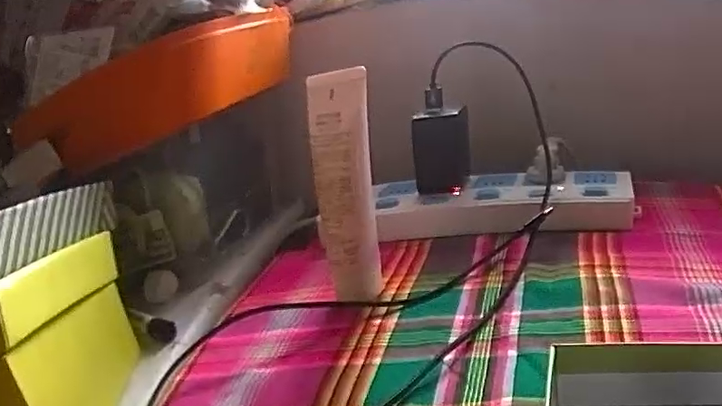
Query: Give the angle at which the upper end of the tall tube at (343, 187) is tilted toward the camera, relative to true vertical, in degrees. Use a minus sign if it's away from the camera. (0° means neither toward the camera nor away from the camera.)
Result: -6
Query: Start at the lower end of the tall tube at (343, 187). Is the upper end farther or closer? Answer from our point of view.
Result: Closer.
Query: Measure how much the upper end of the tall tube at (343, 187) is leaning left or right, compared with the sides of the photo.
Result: Left by 6°.
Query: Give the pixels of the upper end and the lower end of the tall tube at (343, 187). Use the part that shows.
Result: (335, 70) and (360, 304)
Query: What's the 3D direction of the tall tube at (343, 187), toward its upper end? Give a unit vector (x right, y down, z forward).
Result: x=-0.16, y=-0.97, z=-0.20
